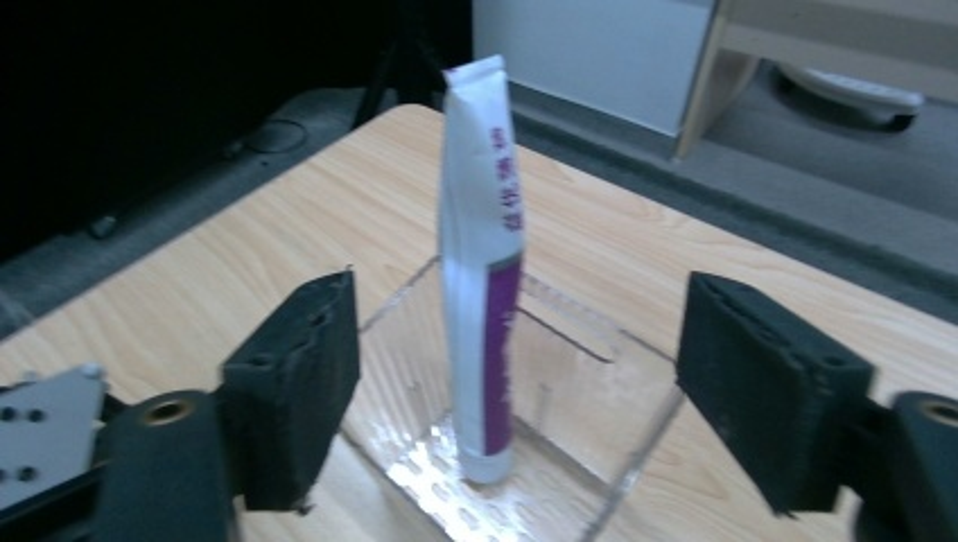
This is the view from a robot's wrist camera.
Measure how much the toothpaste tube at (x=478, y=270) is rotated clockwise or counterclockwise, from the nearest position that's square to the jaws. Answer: CCW by 1°.
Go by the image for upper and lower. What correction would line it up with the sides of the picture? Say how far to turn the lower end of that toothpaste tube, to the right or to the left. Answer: Turn it left by 1°.
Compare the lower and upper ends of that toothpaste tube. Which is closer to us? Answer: Upper.
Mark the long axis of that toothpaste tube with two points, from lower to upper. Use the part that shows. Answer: (x=482, y=482) and (x=474, y=58)
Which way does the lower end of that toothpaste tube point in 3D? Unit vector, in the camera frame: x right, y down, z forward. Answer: [0.02, 0.86, 0.51]
